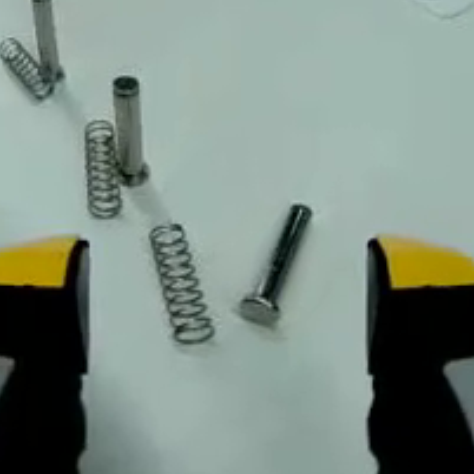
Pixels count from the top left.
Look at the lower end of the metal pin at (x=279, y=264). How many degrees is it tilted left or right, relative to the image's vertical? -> left by 22°
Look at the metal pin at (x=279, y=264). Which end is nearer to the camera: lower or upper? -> lower
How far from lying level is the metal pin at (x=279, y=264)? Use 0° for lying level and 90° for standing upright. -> 2°
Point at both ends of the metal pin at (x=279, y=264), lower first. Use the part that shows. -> (x=255, y=323) and (x=302, y=205)
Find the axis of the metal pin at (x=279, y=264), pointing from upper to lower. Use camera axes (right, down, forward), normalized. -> [-0.35, 0.74, -0.58]
